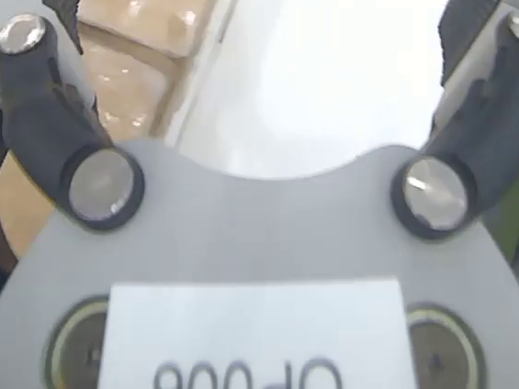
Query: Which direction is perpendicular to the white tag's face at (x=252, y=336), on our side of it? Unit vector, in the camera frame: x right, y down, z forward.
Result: [-0.03, -0.40, -0.91]
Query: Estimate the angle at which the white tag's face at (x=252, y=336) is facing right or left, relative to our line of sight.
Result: 2° left
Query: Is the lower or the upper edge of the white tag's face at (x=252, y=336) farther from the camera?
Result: the upper edge
